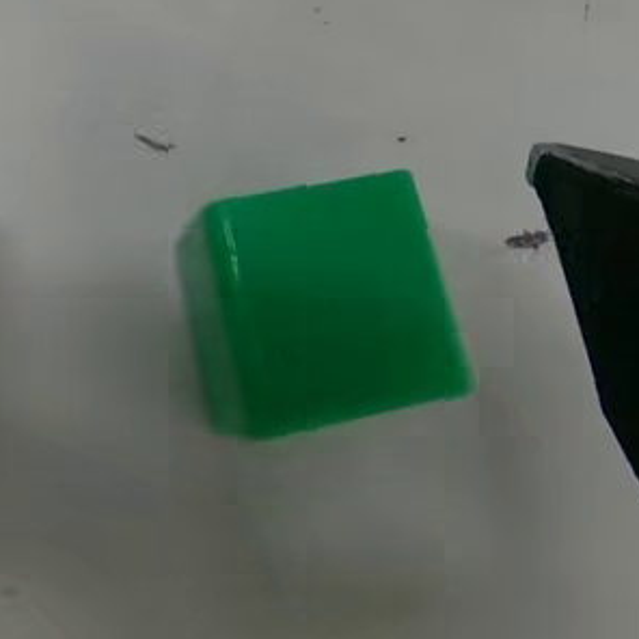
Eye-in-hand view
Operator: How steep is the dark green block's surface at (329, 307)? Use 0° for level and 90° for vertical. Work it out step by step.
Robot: Normal (right, down, forward): (0.24, -0.10, -0.96)
Up: (0.27, -0.12, -0.96)
Result: 2 deg
